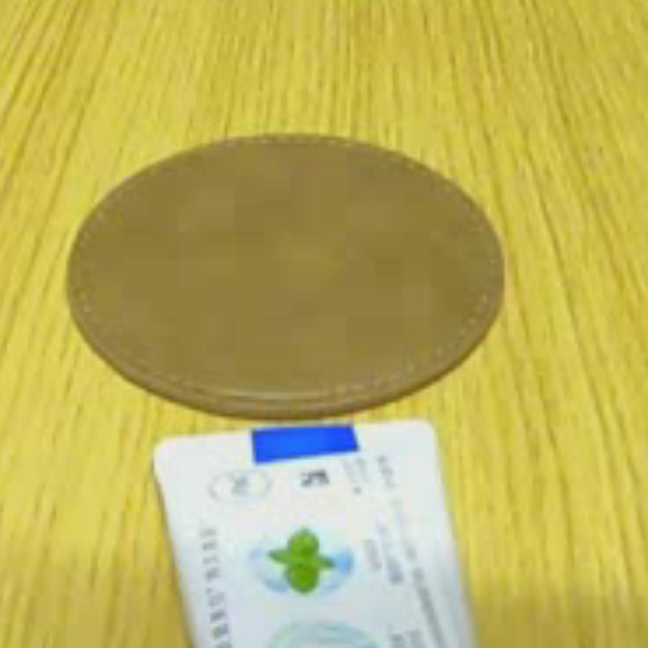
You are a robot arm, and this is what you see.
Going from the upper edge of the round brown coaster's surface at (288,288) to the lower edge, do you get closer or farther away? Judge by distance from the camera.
Closer
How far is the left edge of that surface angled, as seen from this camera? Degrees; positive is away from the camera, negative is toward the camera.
0
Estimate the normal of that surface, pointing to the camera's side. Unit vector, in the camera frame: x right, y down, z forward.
[0.02, -0.70, -0.71]
